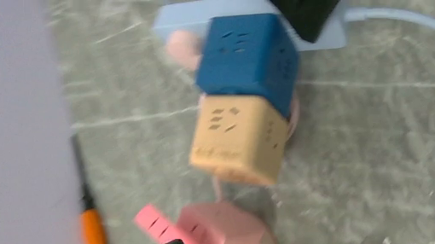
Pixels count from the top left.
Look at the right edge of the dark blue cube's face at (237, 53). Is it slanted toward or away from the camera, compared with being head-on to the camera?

Toward.

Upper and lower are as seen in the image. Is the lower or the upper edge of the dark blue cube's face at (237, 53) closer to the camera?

Lower.

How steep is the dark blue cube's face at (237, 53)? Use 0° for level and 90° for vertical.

21°.

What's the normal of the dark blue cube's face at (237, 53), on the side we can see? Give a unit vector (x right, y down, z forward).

(-0.52, -0.38, -0.77)

